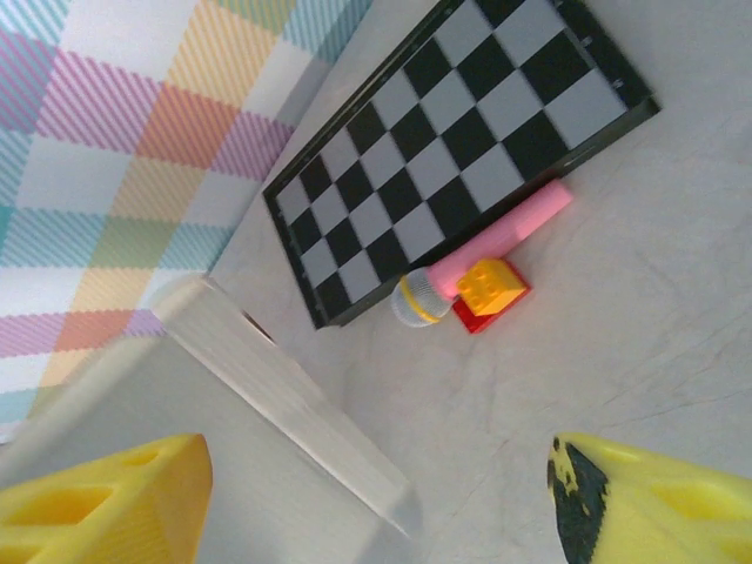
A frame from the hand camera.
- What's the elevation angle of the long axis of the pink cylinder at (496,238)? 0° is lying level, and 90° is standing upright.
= 10 degrees.
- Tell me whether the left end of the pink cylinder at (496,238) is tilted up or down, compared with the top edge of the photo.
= Down.
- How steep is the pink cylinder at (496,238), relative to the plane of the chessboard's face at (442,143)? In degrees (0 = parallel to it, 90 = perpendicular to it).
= 10 degrees.
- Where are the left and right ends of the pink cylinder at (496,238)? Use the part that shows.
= (430,282) and (567,190)
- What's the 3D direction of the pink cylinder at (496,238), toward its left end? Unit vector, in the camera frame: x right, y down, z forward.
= (-0.76, 0.53, 0.38)
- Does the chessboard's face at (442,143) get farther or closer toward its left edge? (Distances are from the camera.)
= Farther.
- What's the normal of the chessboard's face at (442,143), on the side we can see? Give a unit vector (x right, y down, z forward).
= (-0.61, 0.02, -0.79)
